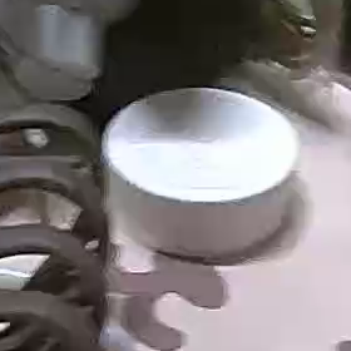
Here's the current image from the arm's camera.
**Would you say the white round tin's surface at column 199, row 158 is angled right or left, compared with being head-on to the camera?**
Right.

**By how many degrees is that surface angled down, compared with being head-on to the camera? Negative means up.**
-53

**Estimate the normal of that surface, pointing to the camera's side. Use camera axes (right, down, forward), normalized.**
(0.08, -0.78, -0.62)

